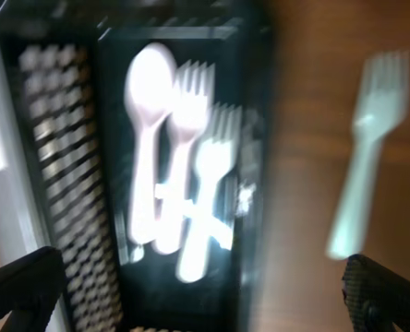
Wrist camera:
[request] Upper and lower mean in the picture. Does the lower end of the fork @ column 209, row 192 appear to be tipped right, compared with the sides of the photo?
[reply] no
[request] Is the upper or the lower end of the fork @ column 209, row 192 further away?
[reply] the lower end
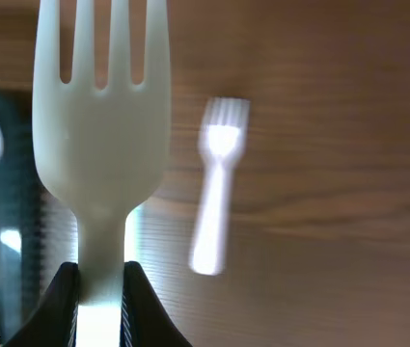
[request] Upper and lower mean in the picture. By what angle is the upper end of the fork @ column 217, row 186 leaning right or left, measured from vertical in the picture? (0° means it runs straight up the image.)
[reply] 7° right
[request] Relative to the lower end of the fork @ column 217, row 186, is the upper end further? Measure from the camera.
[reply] no
